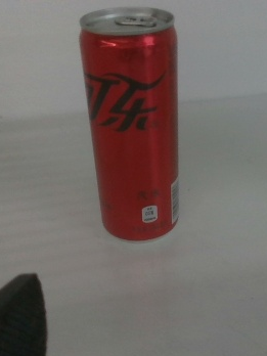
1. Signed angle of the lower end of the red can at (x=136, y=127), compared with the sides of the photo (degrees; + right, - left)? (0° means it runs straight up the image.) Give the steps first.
Ends: lower (x=141, y=239); upper (x=130, y=8)
Result: 3
